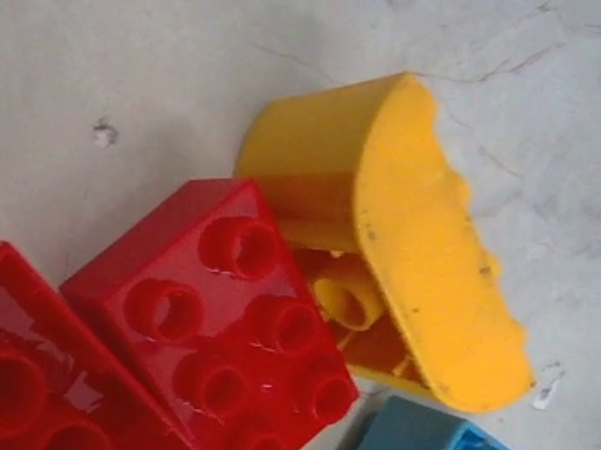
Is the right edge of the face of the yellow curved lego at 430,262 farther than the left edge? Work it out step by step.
Normal (right, down, forward): x=0.62, y=0.05, z=-0.78
Result: yes

